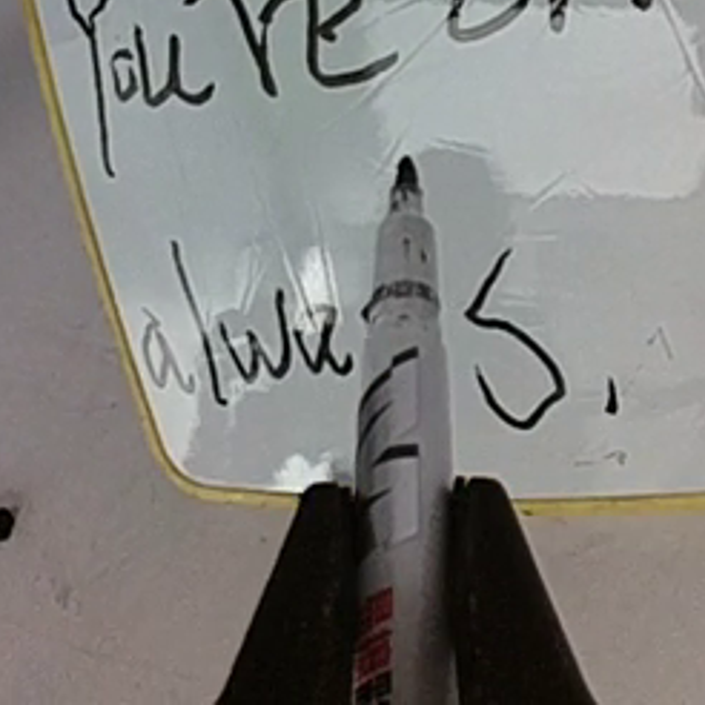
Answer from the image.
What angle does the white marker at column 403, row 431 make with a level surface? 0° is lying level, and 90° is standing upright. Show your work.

Ends: lower column 398, row 704; upper column 408, row 159
Axis, upper to lower (right, down, forward): [-0.06, 0.72, -0.69]
Up: [-0.46, -0.41, -0.79]
Result: 16°

